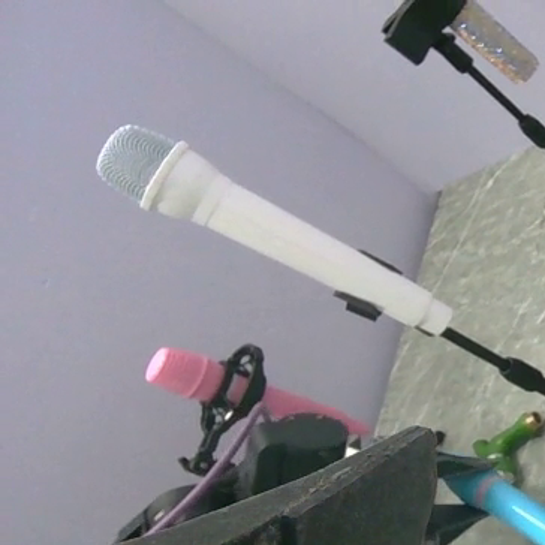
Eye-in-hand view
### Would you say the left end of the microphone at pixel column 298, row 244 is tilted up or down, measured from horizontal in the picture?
up

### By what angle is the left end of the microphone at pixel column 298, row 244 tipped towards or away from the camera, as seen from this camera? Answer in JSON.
{"direction": "towards", "degrees": 5}

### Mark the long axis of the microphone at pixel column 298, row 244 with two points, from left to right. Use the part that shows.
column 104, row 145 and column 449, row 322

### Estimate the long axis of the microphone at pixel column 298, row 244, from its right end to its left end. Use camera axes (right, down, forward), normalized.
[-0.88, -0.46, -0.08]

